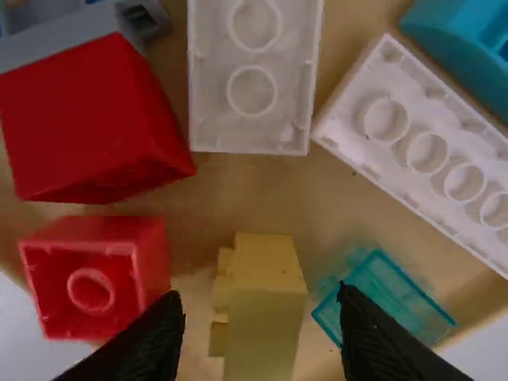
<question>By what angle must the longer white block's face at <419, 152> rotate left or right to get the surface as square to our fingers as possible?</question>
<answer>0 degrees</answer>
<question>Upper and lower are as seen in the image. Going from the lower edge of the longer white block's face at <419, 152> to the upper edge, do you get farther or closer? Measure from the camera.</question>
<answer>Closer</answer>
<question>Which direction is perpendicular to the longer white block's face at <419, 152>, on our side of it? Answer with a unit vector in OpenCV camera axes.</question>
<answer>(-0.02, 0.35, -0.94)</answer>
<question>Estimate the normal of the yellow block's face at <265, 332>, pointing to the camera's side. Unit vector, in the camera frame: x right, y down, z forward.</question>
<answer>(0.04, 0.29, -0.96)</answer>
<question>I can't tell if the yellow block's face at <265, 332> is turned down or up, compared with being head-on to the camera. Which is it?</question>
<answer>Down</answer>
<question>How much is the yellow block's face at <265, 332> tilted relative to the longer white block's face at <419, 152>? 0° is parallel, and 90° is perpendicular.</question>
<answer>5 degrees</answer>
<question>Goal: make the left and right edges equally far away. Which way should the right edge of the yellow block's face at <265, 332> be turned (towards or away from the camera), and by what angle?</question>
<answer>Turn it towards the camera by 6 degrees</answer>
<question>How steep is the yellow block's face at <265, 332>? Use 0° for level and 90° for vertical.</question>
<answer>1 degree</answer>
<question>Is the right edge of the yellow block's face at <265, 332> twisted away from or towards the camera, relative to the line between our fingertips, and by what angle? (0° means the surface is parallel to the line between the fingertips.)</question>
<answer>Away from the camera by 3 degrees</answer>
